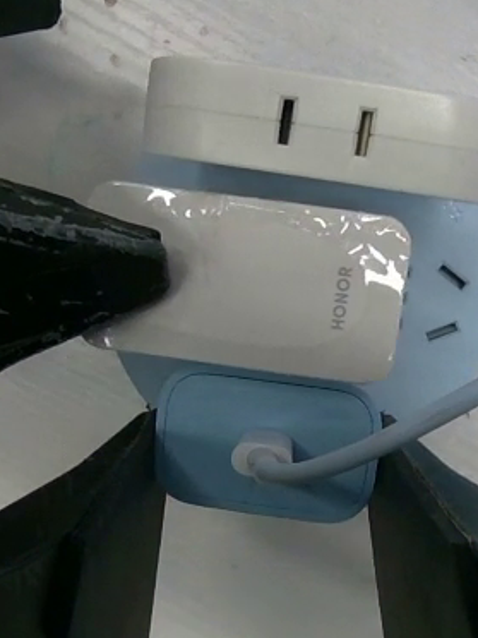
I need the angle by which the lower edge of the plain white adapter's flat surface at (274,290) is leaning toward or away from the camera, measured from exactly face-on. 0°.
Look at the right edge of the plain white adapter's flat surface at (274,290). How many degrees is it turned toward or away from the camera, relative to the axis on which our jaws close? Toward the camera by 2°.
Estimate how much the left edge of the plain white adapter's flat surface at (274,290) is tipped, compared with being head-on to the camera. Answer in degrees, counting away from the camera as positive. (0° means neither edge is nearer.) 2
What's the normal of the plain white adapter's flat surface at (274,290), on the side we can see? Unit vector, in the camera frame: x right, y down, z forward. (-0.09, 0.04, -1.00)
